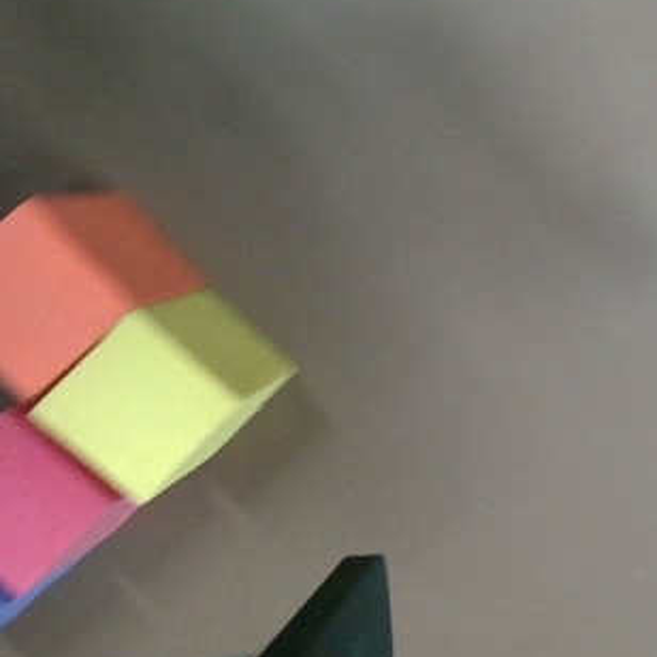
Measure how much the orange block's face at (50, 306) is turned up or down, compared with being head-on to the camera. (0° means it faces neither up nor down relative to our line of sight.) 12 degrees down.
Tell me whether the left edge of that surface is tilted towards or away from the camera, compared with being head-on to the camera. Away from the camera.
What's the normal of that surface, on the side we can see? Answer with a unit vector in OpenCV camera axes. (-0.35, 0.20, -0.91)
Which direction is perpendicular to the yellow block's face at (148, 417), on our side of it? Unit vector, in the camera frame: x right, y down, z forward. (-0.33, 0.22, -0.92)
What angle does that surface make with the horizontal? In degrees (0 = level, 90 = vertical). 2 degrees.
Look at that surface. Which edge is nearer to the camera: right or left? The right edge.
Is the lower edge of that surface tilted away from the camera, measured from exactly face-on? Yes.
